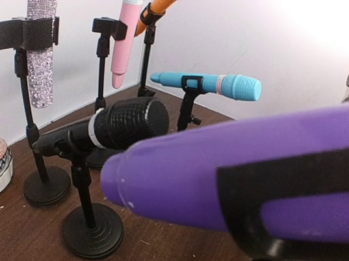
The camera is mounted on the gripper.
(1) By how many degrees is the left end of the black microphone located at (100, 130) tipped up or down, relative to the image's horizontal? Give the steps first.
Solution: Ends: left (33, 151); right (168, 114)
Result: down by 15 degrees
